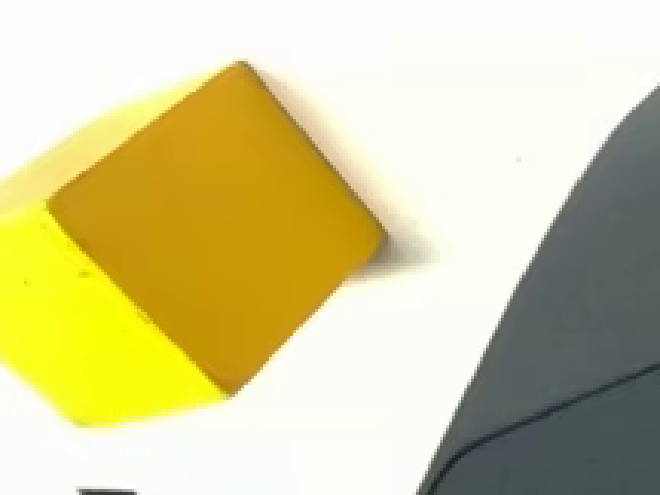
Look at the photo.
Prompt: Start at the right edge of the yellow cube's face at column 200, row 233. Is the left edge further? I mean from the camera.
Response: No.

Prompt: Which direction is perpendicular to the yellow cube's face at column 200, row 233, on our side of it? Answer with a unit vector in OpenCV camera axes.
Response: [0.57, -0.18, -0.80]

